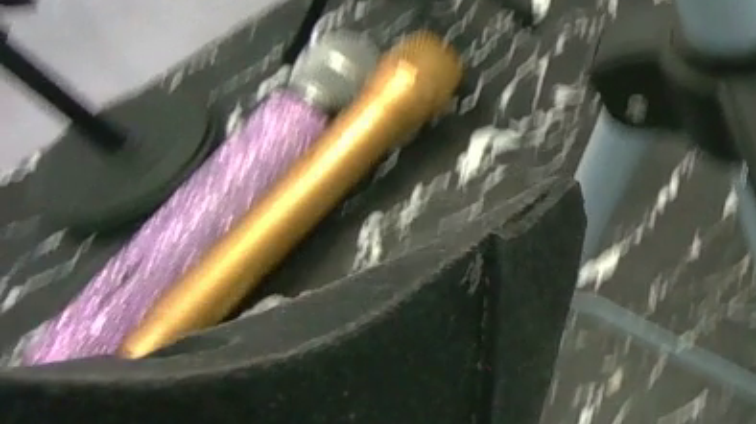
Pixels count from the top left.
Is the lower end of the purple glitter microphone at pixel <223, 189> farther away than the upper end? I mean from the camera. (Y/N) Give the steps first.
Ends: lower <44, 373>; upper <366, 40>
Axis, upper to lower (right, down, forward): (-0.58, 0.79, -0.20)
Result: N
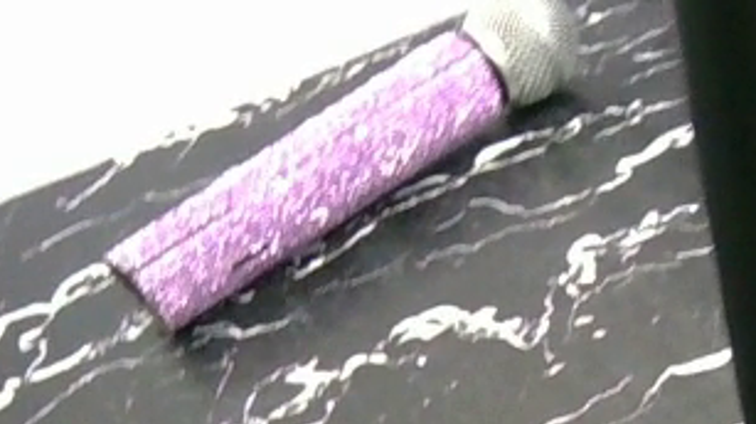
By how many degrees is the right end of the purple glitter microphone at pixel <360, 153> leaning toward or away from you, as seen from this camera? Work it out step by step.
Ends: right <576, 22>; left <133, 292>
Axis, left to right (right, down, forward): (0.78, -0.54, 0.32)
Result: 20 deg away
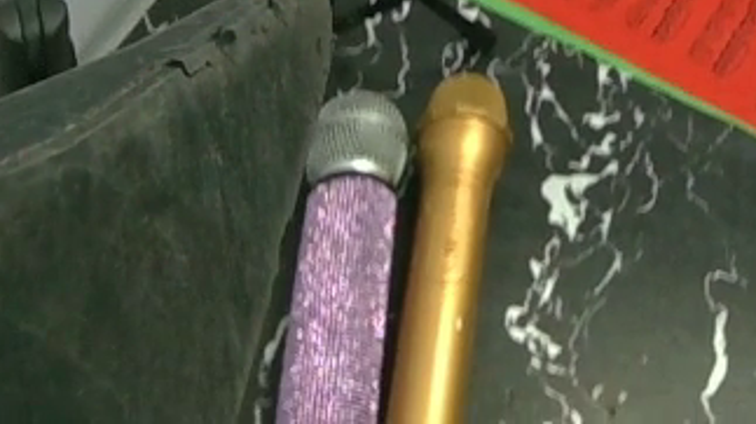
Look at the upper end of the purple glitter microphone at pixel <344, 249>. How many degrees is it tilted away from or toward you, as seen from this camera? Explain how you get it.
Ends: upper <363, 92>; lower <322, 423>
Axis, lower to upper (right, down, forward): (0.05, -0.82, 0.57)
Result: 34 deg away
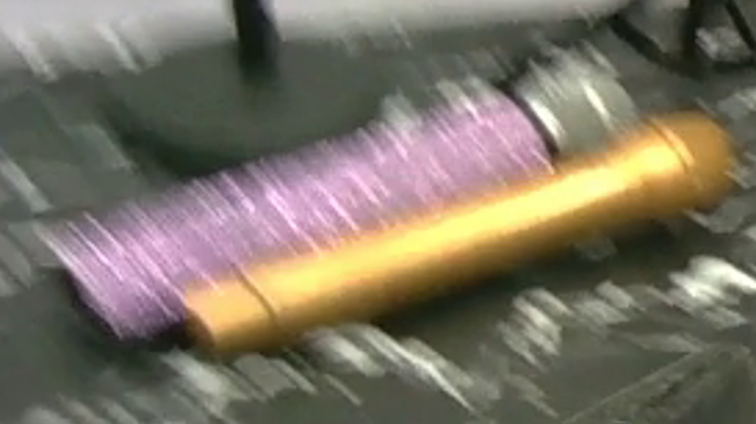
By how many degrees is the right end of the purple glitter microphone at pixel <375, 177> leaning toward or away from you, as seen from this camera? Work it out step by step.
Ends: right <625, 92>; left <68, 280>
Axis, left to right (right, down, forward): (0.86, -0.36, 0.36)
Result: 23 deg away
